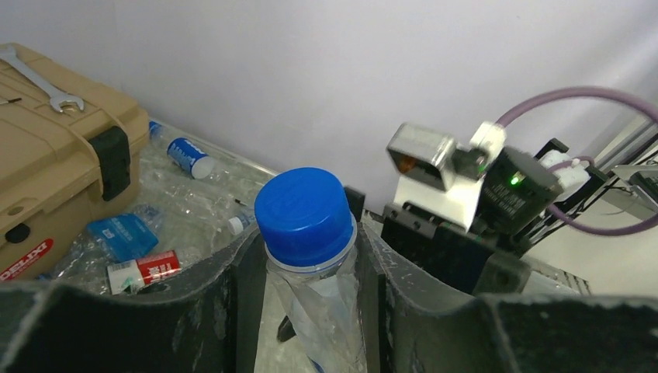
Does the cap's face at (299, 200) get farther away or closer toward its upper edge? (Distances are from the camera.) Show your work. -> Normal (right, down, forward): (-0.18, -0.68, -0.71)
Result: Farther away.
